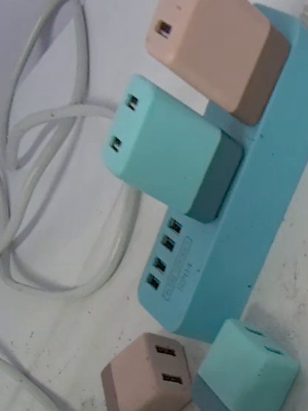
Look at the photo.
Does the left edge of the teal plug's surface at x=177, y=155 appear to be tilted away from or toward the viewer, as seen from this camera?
Toward.
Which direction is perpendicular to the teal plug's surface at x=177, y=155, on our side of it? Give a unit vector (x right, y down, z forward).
(0.30, 0.30, -0.91)
